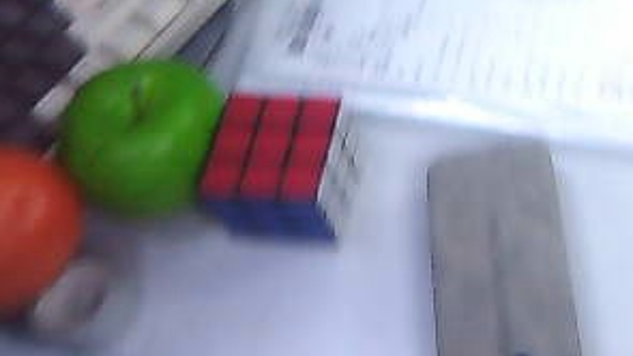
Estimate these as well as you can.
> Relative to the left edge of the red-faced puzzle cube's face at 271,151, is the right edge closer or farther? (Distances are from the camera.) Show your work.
Normal (right, down, forward): (-0.25, -0.42, -0.87)
Result: closer
